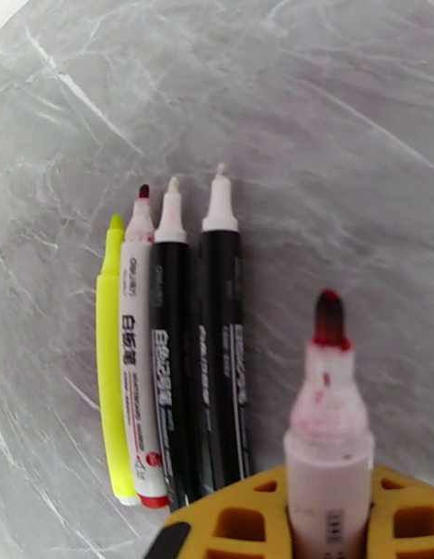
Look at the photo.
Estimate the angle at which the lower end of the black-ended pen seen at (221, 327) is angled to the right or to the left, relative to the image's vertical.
Right by 1 degree
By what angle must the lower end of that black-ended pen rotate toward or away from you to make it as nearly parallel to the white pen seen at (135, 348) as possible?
0 degrees
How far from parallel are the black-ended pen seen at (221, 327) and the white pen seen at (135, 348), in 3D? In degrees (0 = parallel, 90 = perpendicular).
0 degrees
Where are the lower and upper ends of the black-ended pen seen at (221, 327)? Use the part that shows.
(232, 488) and (225, 165)
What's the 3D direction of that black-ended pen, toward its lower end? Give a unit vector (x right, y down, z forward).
(0.00, 0.99, -0.12)
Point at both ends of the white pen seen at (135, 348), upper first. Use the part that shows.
(141, 184) and (156, 508)
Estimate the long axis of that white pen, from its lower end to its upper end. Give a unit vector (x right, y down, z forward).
(0.00, -0.99, 0.12)
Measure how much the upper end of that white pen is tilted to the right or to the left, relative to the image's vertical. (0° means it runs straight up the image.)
Left by 3 degrees
